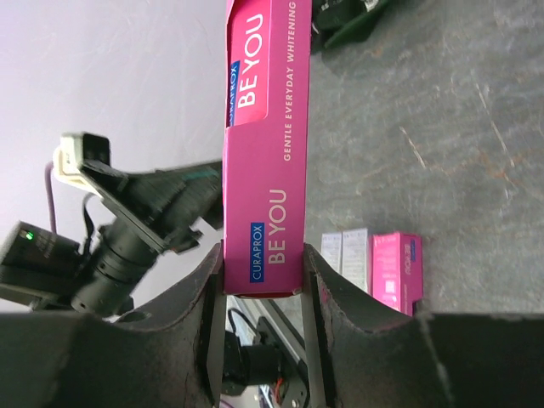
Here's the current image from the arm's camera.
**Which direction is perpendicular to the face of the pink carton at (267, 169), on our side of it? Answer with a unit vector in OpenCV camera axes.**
x=0.14, y=-0.01, z=-0.99

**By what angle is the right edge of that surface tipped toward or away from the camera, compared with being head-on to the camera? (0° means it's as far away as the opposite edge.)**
7° away

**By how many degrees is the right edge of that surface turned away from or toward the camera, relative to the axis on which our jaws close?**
8° away

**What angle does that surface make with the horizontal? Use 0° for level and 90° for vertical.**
73°

